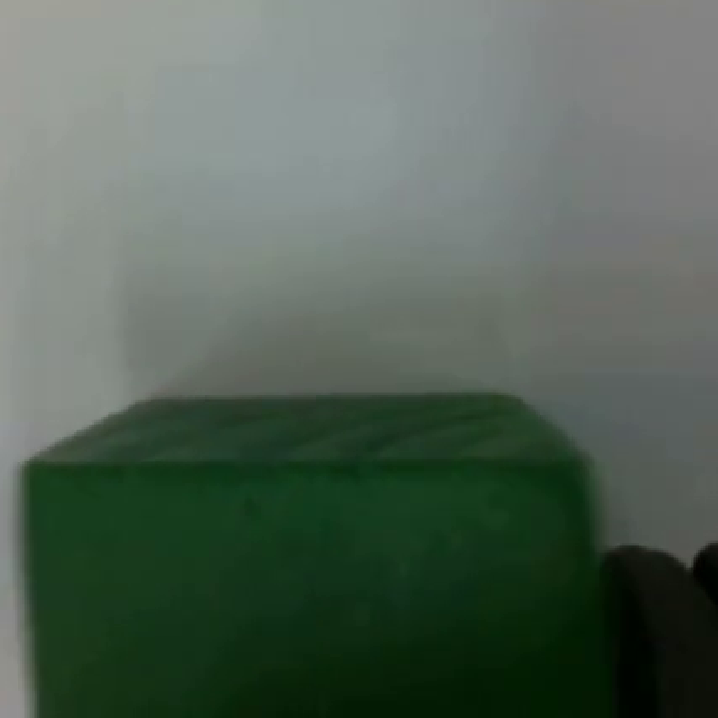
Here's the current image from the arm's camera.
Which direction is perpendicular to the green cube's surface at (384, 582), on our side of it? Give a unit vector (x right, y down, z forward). x=0.05, y=-0.02, z=-1.00
